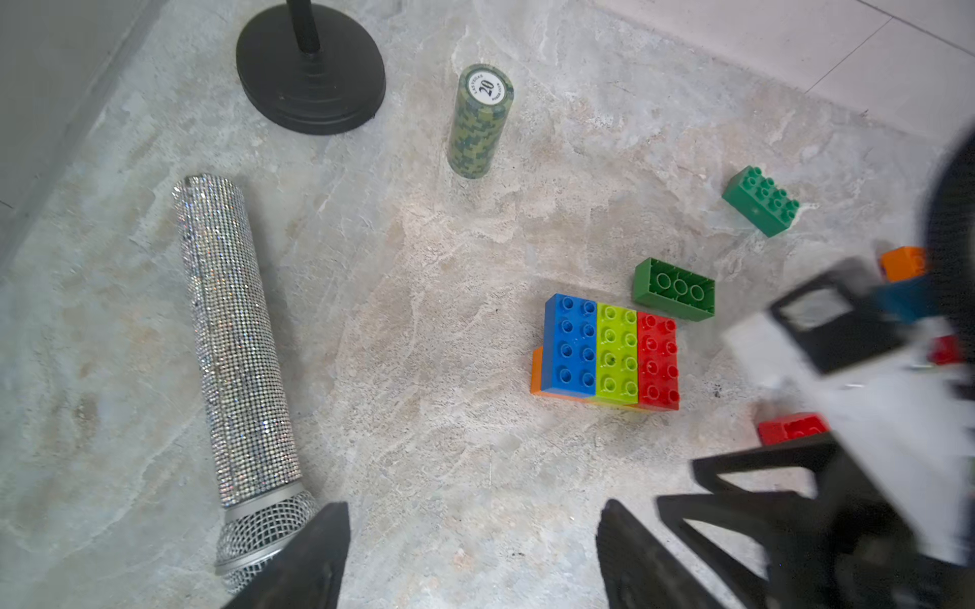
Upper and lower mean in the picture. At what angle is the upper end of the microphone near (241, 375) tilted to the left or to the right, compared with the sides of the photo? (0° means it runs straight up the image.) 10 degrees left.
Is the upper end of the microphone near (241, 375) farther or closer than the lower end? Farther.
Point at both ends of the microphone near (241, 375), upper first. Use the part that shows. (206, 173) and (277, 582)
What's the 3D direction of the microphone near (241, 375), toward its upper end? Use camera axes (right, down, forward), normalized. [-0.36, -0.89, 0.28]
